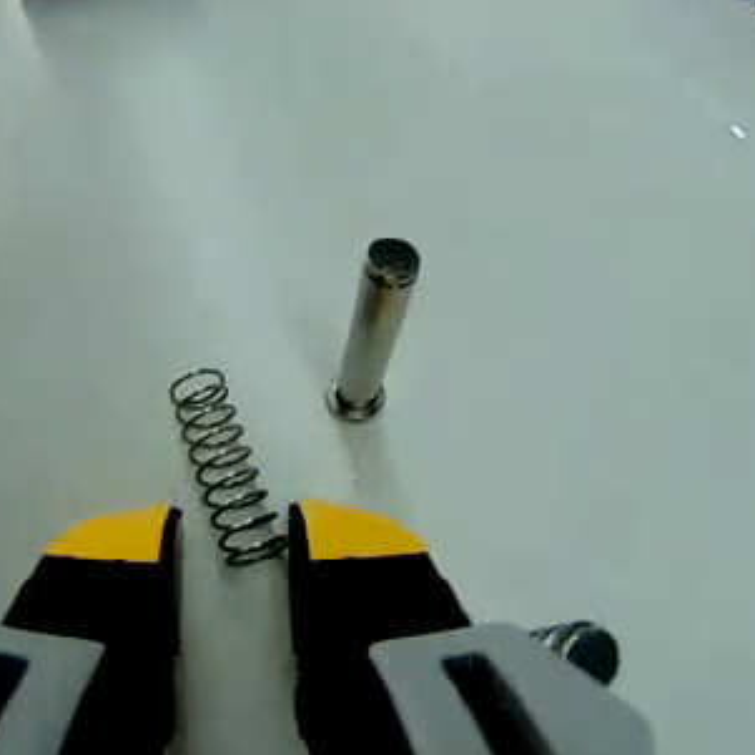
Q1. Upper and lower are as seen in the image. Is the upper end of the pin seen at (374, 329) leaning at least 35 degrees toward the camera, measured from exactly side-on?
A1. Yes

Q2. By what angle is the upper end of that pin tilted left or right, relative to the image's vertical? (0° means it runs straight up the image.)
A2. Right by 15 degrees

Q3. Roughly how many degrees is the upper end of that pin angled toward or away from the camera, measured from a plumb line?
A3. Toward the camera by 1 degree

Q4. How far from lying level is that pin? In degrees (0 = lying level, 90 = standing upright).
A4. 89 degrees

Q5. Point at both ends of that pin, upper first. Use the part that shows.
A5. (397, 238) and (348, 420)

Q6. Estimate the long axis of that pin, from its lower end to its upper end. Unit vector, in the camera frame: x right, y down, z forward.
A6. [0.16, -0.50, -0.85]

